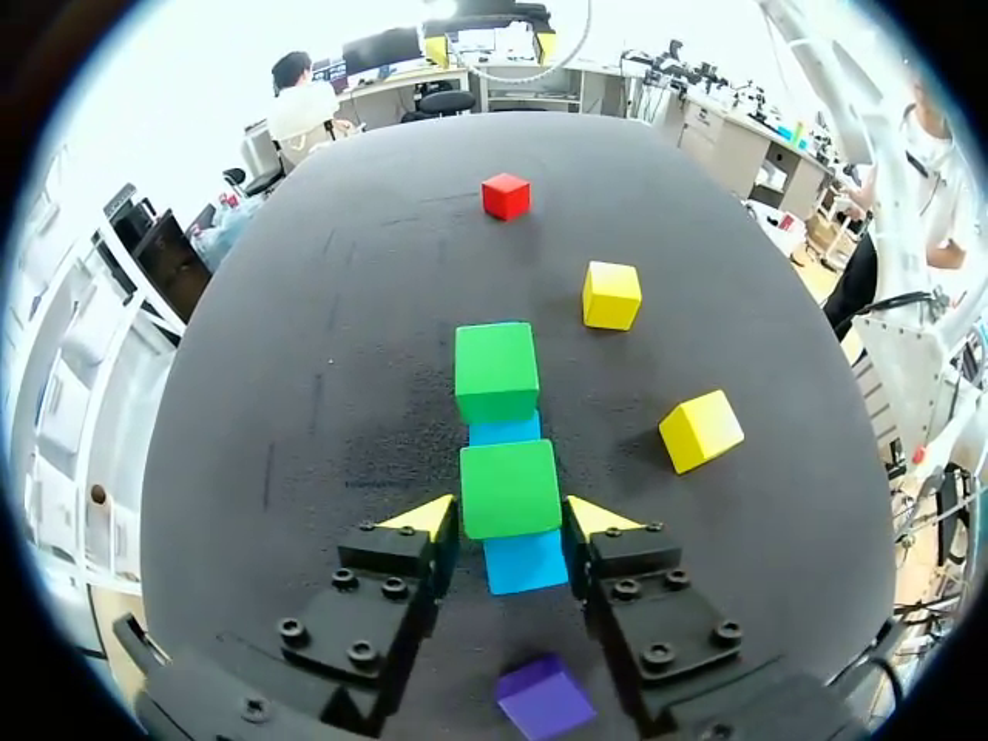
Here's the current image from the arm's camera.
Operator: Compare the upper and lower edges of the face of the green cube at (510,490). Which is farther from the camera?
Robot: Upper.
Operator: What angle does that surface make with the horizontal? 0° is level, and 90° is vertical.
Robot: 0 deg.
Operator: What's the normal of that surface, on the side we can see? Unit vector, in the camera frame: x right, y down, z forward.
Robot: [-0.04, -0.51, -0.86]
